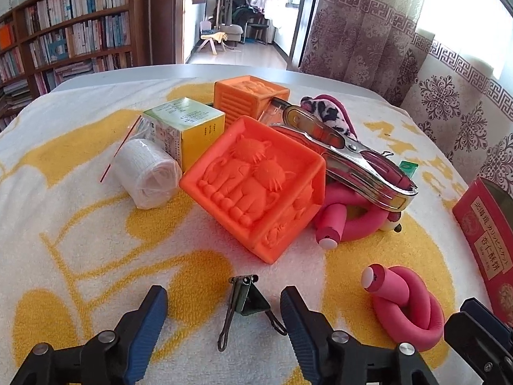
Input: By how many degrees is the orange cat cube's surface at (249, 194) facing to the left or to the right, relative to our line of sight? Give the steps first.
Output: Normal (right, down, forward): (-0.21, -0.42, -0.88)
Result: to the left by 15°
